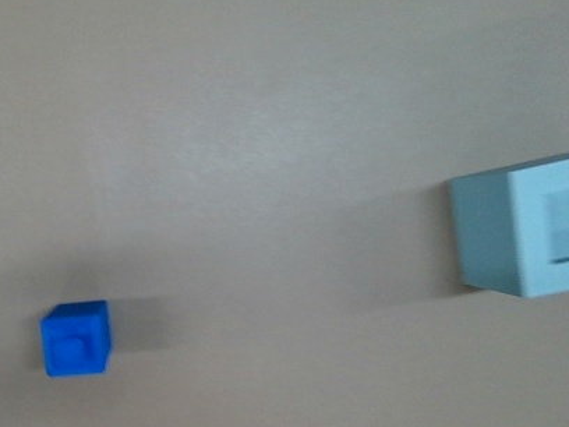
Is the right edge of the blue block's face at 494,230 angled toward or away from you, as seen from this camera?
toward
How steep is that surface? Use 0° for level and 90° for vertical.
89°
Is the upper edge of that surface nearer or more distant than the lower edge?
nearer
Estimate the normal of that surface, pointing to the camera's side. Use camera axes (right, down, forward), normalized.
(-0.96, 0.17, -0.23)
